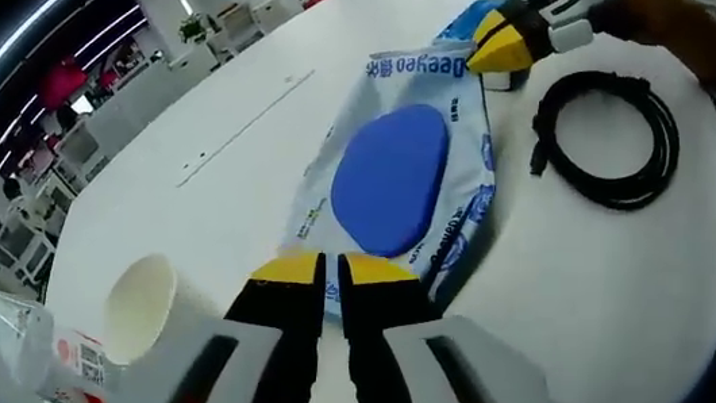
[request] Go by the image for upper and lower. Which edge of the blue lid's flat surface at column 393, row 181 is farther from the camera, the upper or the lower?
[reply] The upper edge.
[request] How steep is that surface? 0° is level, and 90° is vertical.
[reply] 14 degrees.
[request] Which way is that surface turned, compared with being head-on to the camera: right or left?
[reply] Left.
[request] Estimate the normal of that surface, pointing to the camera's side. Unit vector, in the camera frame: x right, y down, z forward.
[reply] x=-0.46, y=-0.37, z=-0.80
